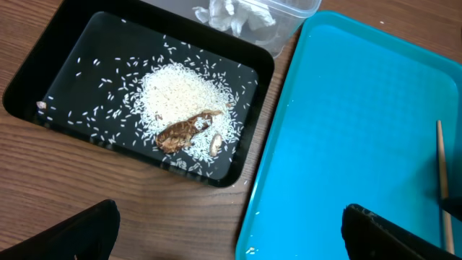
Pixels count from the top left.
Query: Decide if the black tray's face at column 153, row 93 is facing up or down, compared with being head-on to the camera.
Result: up
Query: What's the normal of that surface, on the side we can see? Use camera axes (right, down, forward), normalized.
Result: [0.14, -0.21, -0.97]
